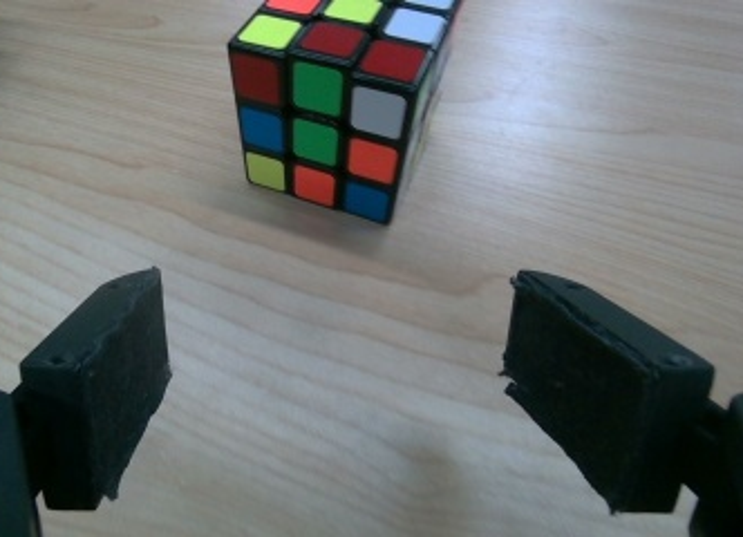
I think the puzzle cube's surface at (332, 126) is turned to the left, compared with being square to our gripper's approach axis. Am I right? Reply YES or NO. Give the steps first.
Normal (right, down, forward): x=-0.31, y=0.76, z=-0.58
Fingers: x=-0.15, y=-0.31, z=0.94
Result: YES
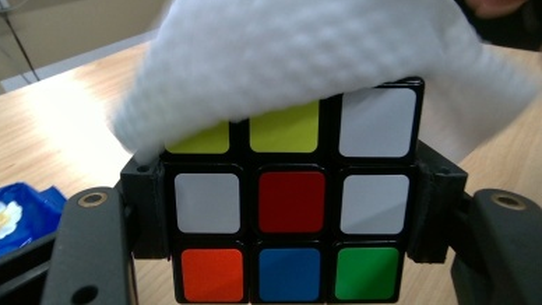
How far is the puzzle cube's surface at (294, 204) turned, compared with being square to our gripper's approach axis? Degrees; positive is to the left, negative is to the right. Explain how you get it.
Normal (right, down, forward): x=0.02, y=0.21, z=-0.98
Fingers: x=-0.08, y=-0.35, z=0.93
Result: 3
